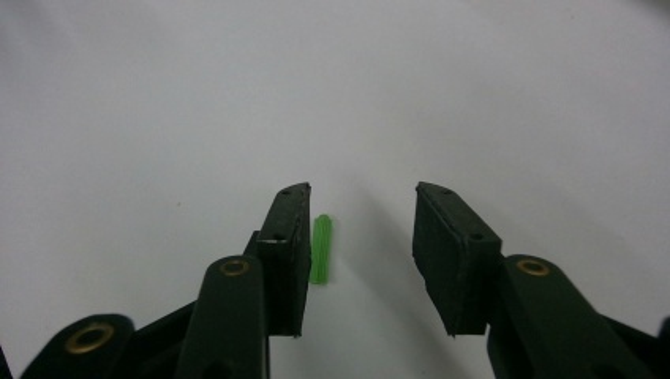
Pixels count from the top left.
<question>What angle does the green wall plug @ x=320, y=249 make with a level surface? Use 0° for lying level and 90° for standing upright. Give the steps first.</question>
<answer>Ends: lower x=318, y=285; upper x=323, y=215
Axis, upper to lower (right, down, forward): [-0.06, 0.95, -0.32]
Up: [-0.06, -0.35, -0.94]
Result: 1 deg.</answer>
